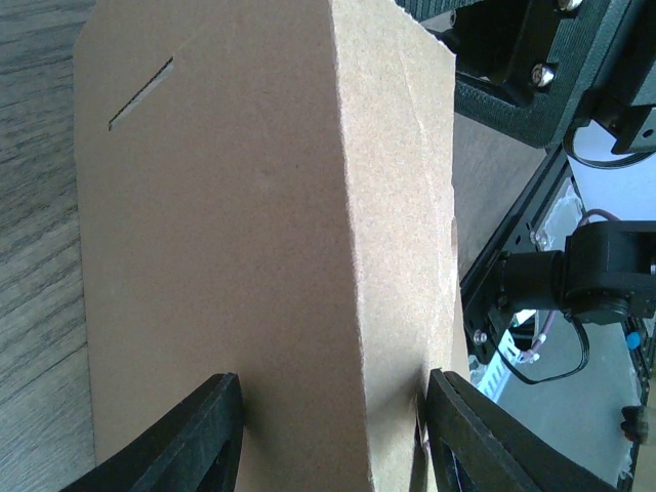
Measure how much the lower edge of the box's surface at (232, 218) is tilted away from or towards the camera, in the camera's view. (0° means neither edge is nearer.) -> 0 degrees
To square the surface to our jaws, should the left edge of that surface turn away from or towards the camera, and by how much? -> Turn it towards the camera by 43 degrees
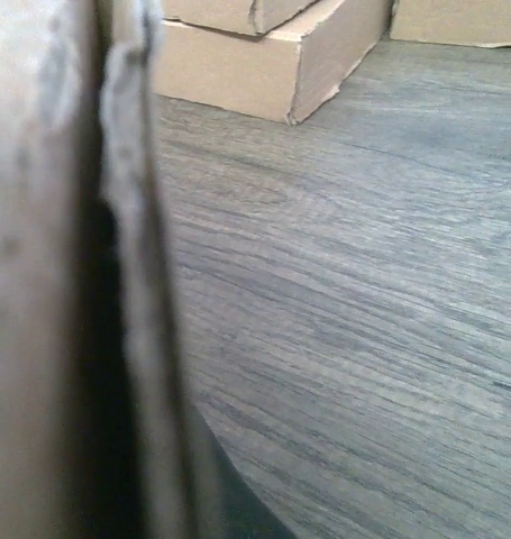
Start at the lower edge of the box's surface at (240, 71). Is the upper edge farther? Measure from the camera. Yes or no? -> No
